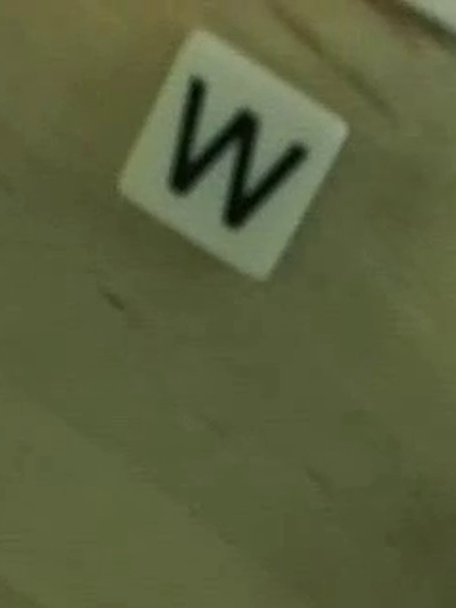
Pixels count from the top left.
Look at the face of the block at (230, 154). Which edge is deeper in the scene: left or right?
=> The left edge
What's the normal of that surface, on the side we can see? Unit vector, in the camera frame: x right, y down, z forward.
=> [-0.21, 0.19, -0.96]
